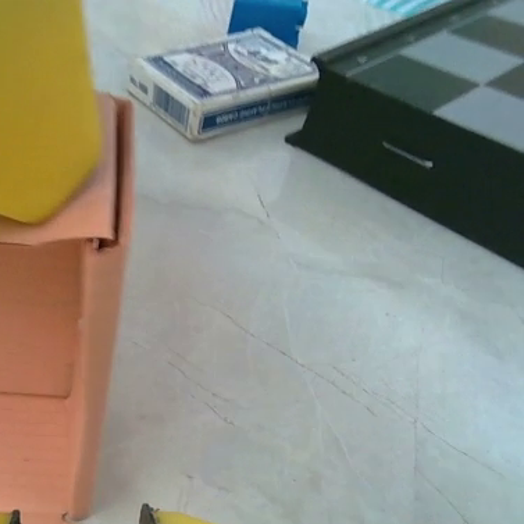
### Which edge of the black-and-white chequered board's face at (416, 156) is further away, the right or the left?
The left edge.

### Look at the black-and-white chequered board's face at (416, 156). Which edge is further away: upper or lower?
The lower edge.

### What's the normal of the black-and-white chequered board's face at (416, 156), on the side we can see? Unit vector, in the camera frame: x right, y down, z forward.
[-0.62, 0.39, -0.68]

